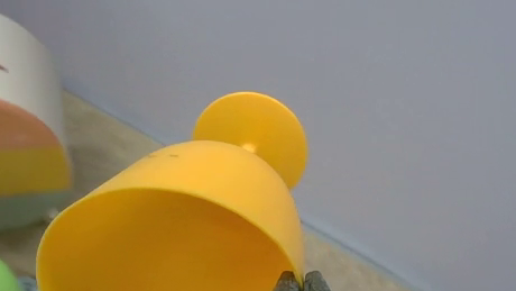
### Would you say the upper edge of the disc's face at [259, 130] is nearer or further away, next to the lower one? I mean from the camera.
nearer

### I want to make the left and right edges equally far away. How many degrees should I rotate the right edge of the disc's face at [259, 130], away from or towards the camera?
turn it towards the camera by 4°

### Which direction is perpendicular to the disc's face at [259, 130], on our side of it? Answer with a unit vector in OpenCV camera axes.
(0.06, 0.20, -0.98)

